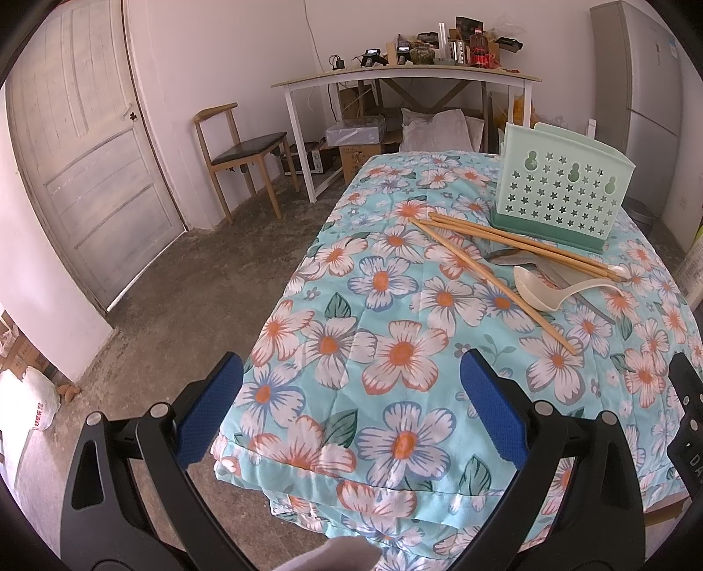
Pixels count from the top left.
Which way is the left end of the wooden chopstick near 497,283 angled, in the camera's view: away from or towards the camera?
away from the camera
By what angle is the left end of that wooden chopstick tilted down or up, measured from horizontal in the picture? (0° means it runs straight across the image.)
up by 39°
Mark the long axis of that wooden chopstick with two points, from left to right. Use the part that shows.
410,218 and 576,354
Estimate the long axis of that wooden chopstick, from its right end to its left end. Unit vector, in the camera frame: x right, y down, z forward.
[-0.51, -0.59, 0.63]
